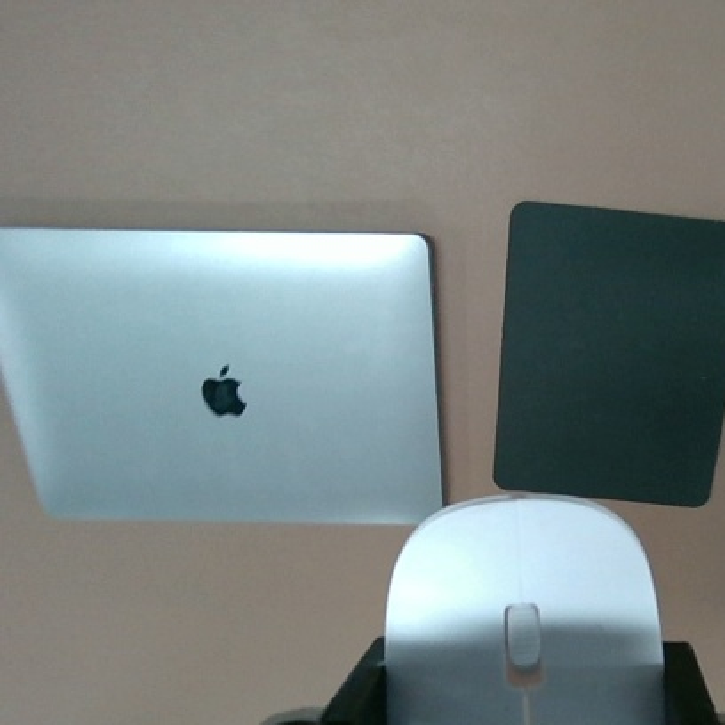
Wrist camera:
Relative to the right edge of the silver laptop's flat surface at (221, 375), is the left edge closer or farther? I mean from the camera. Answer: farther
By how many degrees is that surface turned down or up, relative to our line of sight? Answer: down by 18°
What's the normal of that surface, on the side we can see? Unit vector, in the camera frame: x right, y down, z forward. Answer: [-0.29, 0.26, -0.92]
